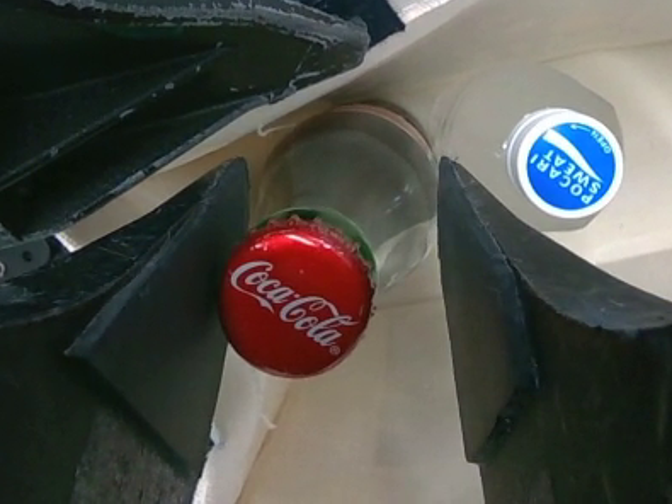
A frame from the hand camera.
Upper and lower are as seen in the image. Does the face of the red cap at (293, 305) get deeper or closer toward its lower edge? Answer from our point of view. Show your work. Normal (right, down, forward): [-0.08, 0.27, -0.96]
Result: Deeper
